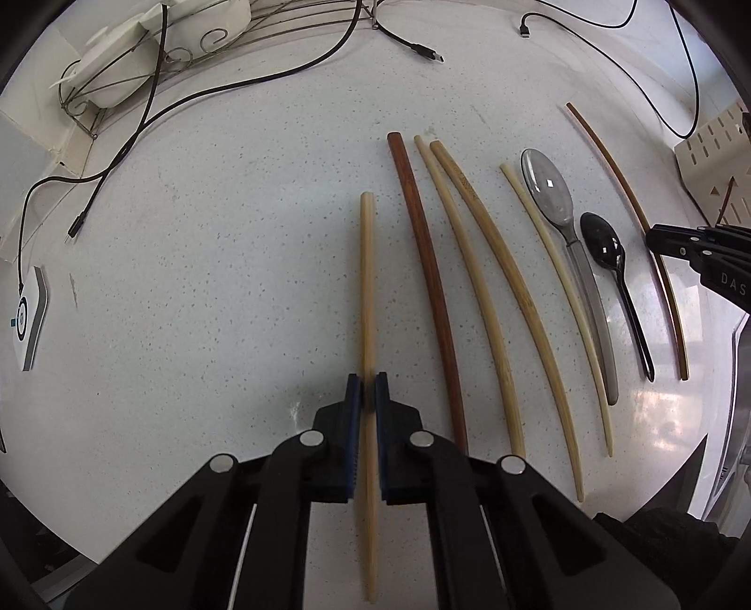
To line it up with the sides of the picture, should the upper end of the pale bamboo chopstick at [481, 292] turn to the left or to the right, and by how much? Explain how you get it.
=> Ends: upper [417, 135]; lower [520, 458]
Result: Turn it to the right by 18°
